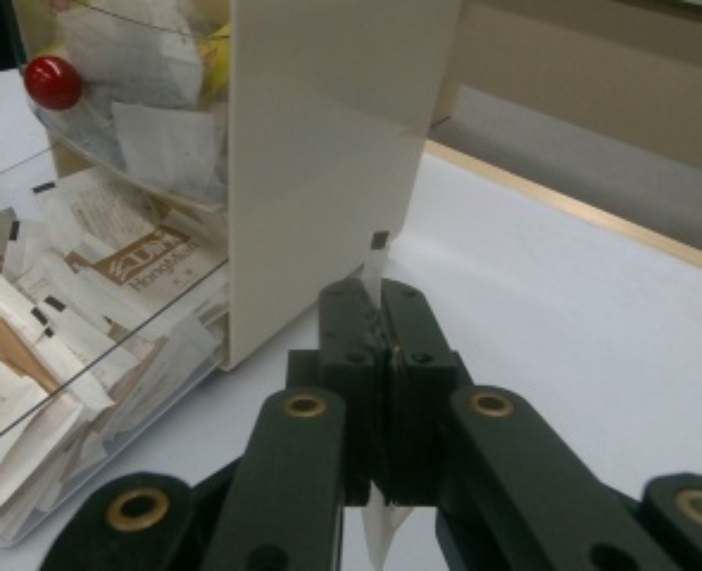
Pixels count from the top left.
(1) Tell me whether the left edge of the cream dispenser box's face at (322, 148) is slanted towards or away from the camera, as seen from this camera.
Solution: Towards.
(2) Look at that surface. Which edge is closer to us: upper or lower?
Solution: Upper.
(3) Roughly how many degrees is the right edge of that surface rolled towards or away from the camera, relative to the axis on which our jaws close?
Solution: Away by 51°.
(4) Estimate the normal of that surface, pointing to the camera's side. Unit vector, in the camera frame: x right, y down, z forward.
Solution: (0.81, 0.48, -0.34)
